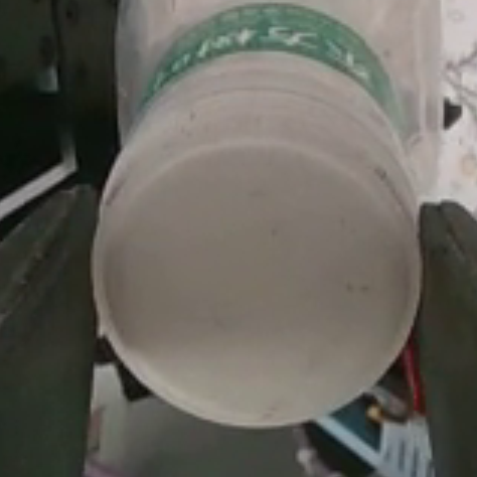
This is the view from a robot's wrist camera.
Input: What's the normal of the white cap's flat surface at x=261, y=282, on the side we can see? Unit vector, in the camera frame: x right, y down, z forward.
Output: (-0.08, 0.41, -0.91)
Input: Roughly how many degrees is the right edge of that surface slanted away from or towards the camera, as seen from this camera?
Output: Towards by 4 degrees.
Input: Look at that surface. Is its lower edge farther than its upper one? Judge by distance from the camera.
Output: Yes.
